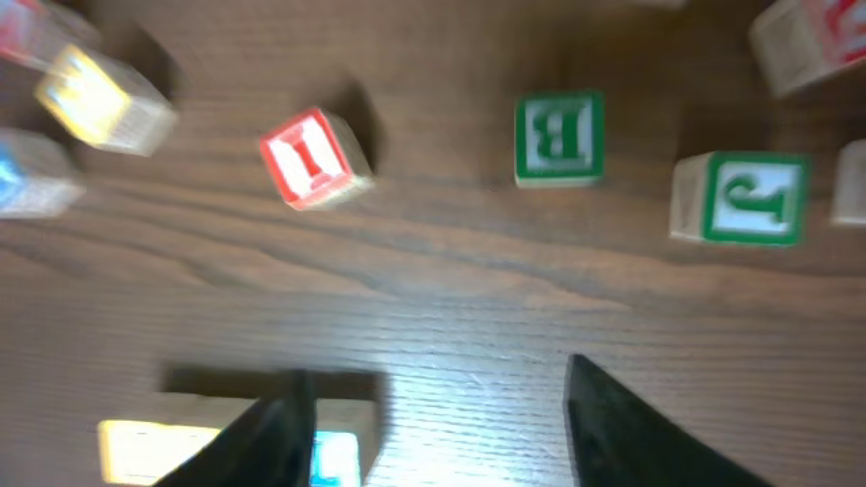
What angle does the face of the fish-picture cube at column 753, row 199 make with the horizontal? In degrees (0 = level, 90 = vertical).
1°
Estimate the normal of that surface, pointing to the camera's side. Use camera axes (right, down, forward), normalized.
x=-0.16, y=0.07, z=-0.98
